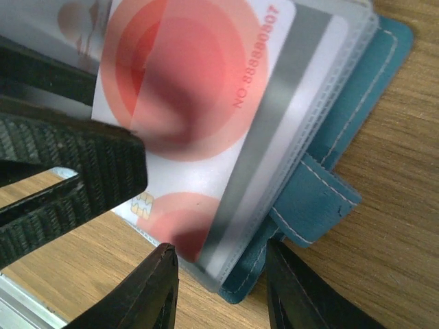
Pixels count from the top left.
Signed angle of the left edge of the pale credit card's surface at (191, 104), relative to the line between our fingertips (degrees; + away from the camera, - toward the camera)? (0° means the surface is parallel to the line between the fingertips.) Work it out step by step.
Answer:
Normal (right, down, forward): [-0.37, 0.22, -0.90]
Line between the fingertips: [1.00, -0.01, -0.01]
Result: 21
